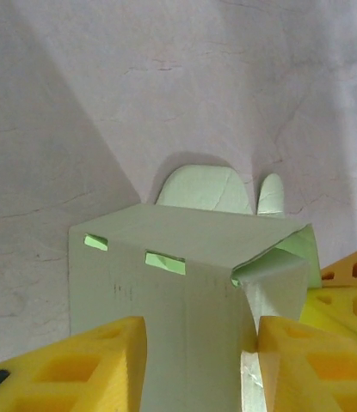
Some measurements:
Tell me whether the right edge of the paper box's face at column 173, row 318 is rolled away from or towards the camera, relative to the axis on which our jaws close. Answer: towards the camera
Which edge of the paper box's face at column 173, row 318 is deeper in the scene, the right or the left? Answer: the left edge
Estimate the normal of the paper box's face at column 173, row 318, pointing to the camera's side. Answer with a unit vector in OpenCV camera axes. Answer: [-0.74, 0.07, -0.67]
